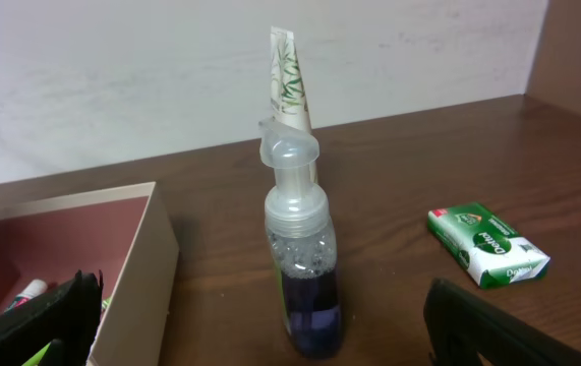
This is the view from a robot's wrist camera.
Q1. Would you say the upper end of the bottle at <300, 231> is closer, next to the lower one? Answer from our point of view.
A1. Yes

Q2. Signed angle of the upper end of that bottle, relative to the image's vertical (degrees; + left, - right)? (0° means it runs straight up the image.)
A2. 7

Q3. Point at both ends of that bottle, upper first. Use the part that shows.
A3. <286, 116> and <315, 358>

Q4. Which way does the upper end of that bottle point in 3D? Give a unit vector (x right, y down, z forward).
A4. [-0.12, -0.94, -0.32]

